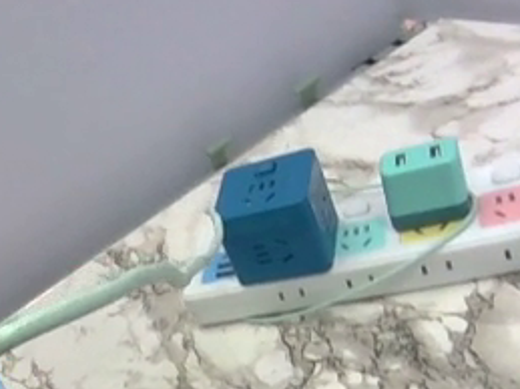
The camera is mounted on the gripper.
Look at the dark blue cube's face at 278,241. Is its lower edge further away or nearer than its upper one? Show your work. Normal (right, down, forward): [-0.07, 0.58, -0.81]
Result: further away
